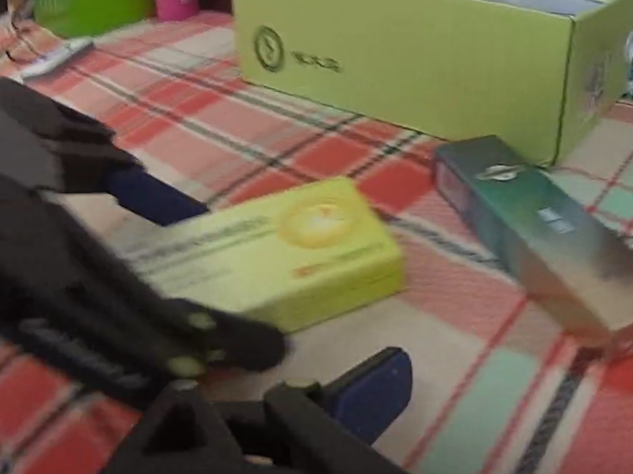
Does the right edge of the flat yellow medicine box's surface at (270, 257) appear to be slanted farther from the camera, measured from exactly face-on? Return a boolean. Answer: False
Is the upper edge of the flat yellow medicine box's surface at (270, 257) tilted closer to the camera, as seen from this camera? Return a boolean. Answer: False
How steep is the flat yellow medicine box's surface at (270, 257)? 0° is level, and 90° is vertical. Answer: 2°
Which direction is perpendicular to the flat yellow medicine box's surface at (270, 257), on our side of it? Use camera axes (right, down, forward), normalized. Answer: (-0.14, -0.77, -0.62)
